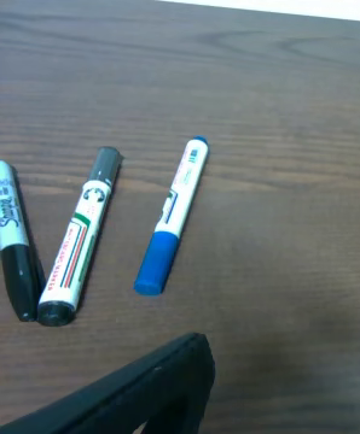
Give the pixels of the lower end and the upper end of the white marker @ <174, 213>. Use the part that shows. <145, 294> and <201, 136>
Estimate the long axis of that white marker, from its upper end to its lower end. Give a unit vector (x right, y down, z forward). (-0.23, 0.76, -0.61)
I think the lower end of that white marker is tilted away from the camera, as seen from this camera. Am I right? No
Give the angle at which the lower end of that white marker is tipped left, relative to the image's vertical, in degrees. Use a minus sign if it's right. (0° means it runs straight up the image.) 19
